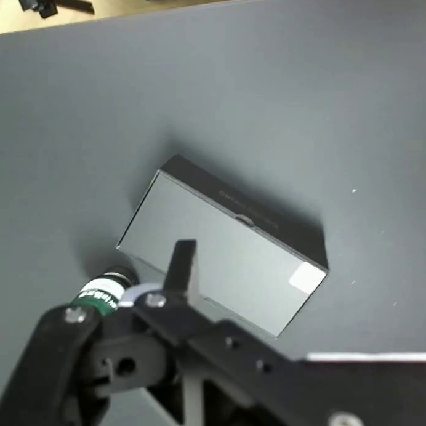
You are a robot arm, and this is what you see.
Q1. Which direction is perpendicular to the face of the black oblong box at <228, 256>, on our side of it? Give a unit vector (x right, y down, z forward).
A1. (-0.19, 0.33, -0.92)

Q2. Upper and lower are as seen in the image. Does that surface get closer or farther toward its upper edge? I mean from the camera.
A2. Closer

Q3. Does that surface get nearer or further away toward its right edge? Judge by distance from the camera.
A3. Nearer

